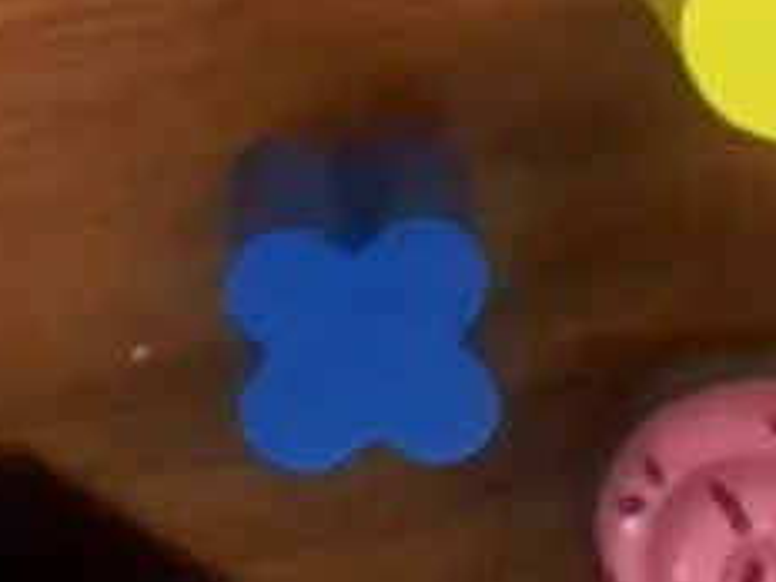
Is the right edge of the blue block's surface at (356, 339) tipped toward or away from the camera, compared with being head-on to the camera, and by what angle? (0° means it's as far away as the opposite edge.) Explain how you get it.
Normal (right, down, forward): (-0.02, 0.39, -0.92)
Result: 2 deg toward the camera

